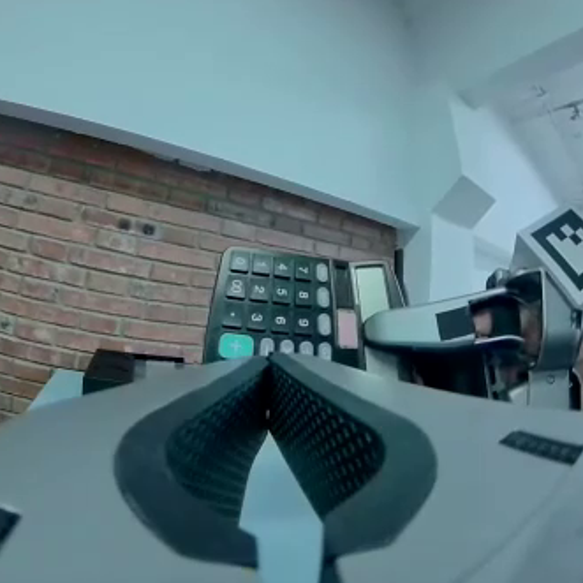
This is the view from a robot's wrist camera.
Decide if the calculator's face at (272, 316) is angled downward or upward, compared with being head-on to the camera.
up

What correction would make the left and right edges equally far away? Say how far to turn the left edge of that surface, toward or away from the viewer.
turn it 11° away from the viewer

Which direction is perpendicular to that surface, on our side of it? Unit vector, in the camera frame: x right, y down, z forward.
[0.24, -0.39, -0.89]

